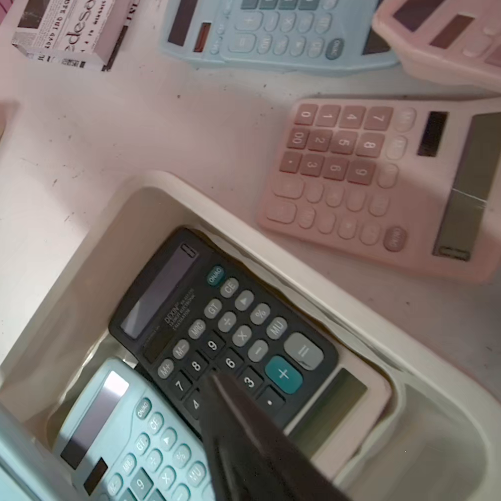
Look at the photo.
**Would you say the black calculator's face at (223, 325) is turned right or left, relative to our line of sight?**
left

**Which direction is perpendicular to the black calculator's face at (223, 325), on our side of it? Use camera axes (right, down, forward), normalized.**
x=-0.10, y=-0.10, z=-0.99

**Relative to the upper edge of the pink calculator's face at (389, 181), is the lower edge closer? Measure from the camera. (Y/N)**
Y

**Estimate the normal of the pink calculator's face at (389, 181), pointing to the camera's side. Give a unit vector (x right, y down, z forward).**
x=-0.26, y=-0.16, z=-0.95

